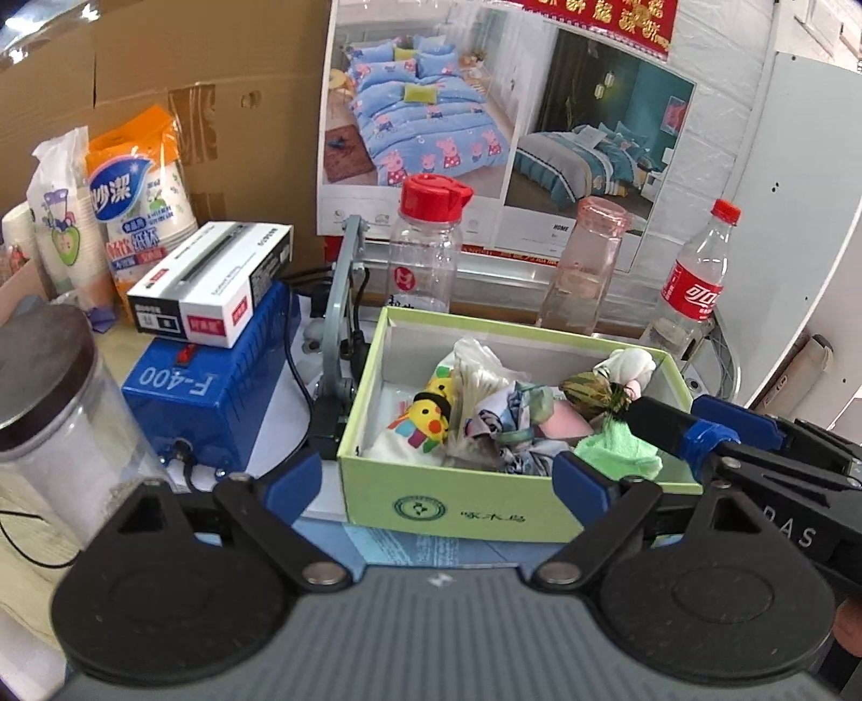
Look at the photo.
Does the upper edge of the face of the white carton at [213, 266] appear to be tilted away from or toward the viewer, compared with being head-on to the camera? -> Away
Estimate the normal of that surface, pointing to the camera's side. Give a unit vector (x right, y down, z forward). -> x=0.14, y=-0.76, z=-0.63
